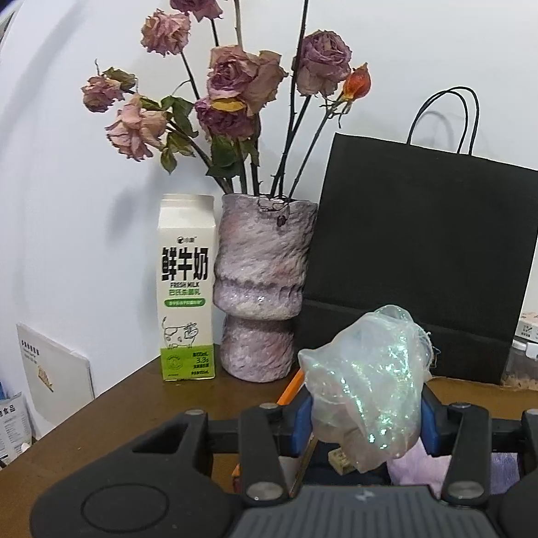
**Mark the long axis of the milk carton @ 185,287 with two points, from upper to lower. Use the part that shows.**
189,194 and 189,379

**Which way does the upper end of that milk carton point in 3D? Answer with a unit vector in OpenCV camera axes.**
[0.06, -0.98, -0.16]

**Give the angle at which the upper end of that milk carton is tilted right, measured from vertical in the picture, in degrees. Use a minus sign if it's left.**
0

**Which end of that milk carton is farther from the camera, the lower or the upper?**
Lower

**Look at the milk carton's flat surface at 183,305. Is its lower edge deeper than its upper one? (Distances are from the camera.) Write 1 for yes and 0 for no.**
1

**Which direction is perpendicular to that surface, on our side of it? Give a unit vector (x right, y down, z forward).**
[0.27, 0.20, -0.94]

